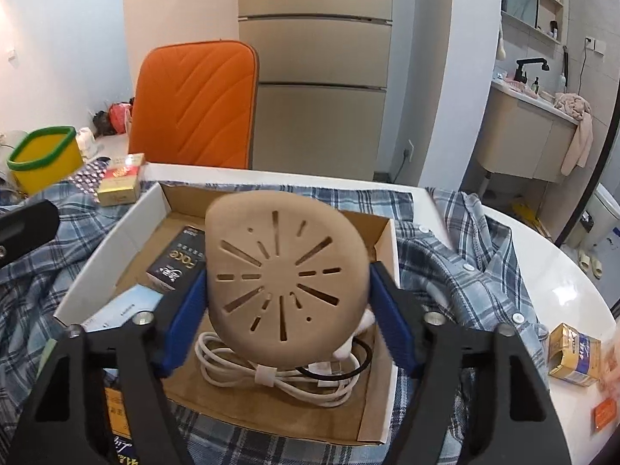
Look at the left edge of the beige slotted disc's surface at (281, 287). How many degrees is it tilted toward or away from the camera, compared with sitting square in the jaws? Away by 3°.
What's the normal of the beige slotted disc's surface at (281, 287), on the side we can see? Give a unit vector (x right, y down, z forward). [0.03, -0.17, -0.99]
